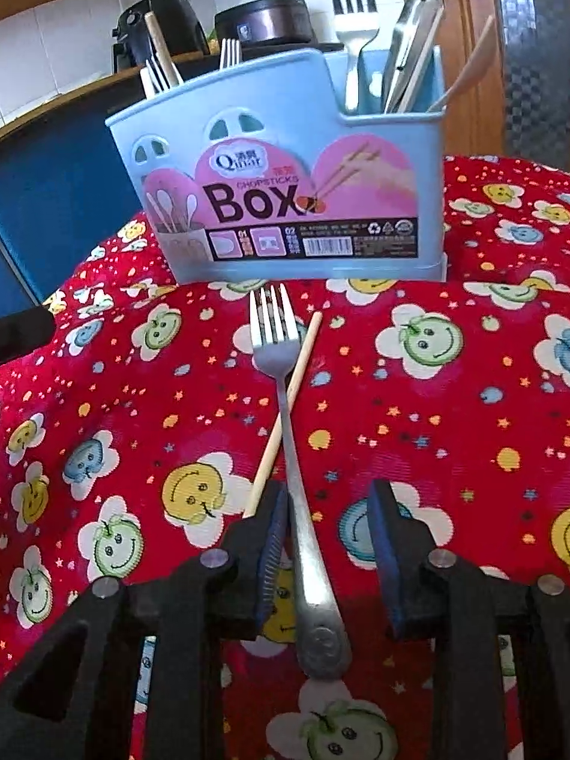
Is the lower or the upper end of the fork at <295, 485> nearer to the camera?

lower

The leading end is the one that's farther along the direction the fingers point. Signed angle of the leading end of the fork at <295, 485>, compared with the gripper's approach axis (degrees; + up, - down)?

34

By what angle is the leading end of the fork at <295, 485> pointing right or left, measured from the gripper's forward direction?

left by 12°

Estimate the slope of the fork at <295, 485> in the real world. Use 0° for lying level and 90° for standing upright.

0°

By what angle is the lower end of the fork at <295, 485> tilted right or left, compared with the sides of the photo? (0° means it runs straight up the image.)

right by 9°

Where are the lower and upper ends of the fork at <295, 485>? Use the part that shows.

<331, 679> and <268, 286>

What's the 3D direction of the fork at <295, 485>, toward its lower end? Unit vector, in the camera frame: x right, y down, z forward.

(0.11, 0.71, -0.70)

